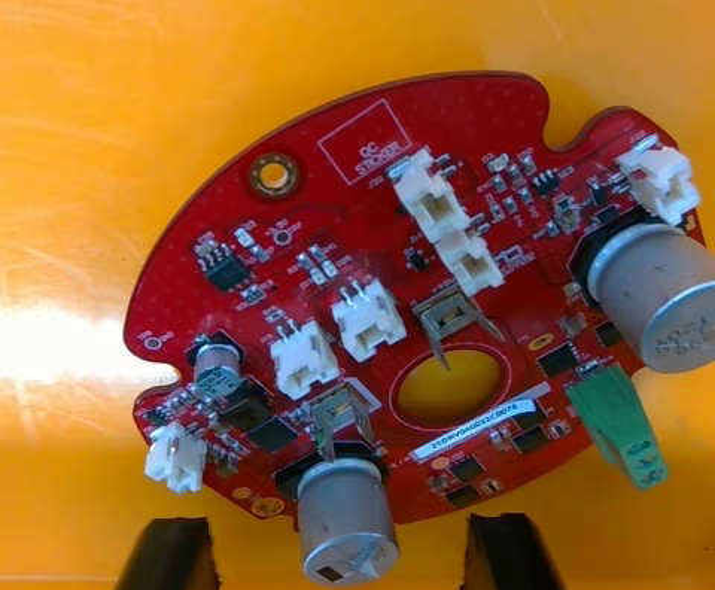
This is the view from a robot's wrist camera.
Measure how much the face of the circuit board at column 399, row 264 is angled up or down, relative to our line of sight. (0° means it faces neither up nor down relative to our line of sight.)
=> 35° down
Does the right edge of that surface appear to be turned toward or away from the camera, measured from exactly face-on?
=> away
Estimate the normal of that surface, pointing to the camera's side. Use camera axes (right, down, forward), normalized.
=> x=0.14, y=0.61, z=-0.78
